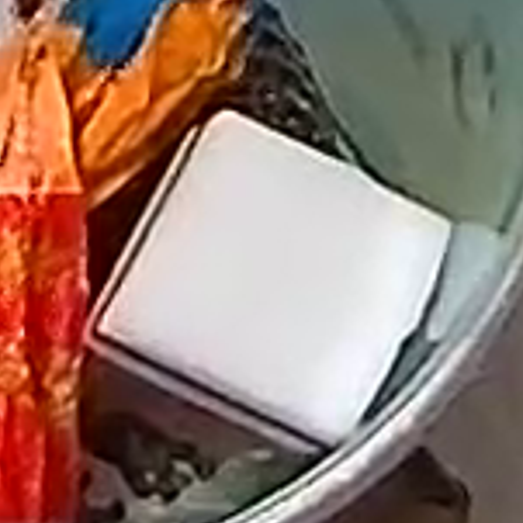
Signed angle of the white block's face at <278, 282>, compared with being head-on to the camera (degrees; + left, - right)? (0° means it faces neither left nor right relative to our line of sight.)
-5
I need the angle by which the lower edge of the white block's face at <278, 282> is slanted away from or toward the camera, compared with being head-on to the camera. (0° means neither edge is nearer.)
7° away.
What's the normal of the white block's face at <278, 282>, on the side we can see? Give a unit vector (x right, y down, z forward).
[0.08, 0.11, -0.99]
